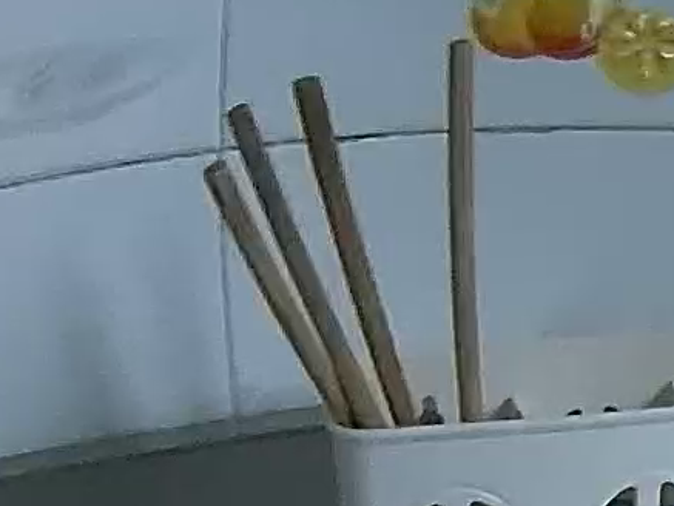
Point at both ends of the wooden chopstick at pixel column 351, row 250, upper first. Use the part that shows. column 305, row 76 and column 408, row 423
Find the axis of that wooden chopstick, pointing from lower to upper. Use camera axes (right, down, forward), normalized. (-0.31, -0.88, -0.36)
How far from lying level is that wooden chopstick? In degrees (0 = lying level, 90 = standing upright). 71°
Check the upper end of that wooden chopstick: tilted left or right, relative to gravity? left
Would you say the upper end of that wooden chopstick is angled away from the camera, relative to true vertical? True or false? false
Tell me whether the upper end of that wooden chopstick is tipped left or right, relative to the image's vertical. left
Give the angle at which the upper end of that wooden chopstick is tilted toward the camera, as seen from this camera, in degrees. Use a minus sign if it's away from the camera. 22
